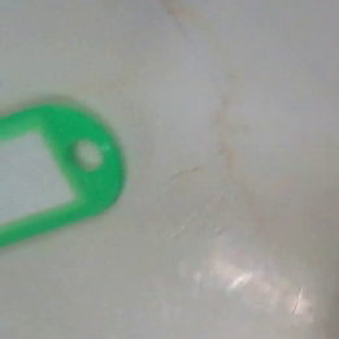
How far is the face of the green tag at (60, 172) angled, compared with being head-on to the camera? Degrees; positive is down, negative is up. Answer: 13
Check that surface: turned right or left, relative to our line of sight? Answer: left
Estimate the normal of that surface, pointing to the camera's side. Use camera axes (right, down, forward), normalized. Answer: [-0.46, 0.16, -0.87]
